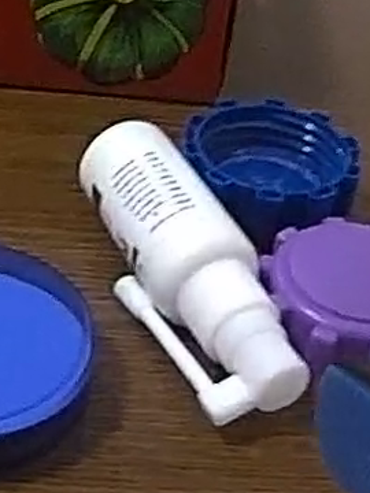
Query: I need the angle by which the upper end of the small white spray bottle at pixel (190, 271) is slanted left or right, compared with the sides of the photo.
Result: Left by 28 degrees
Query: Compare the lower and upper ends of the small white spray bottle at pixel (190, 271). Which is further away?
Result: Upper
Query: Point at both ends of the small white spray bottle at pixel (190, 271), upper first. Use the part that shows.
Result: (111, 125) and (267, 418)
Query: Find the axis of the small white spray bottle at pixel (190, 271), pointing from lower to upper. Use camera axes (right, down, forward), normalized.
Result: [-0.40, -0.73, 0.56]
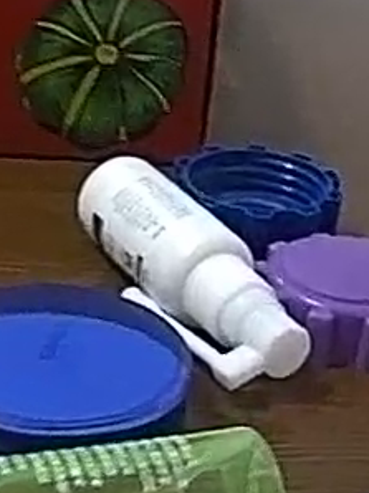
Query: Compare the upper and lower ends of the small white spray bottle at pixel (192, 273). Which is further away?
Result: Upper
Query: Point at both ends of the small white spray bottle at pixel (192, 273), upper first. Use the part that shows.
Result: (99, 165) and (285, 381)
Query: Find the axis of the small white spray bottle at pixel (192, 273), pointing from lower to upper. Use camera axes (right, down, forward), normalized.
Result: [-0.48, -0.55, 0.69]
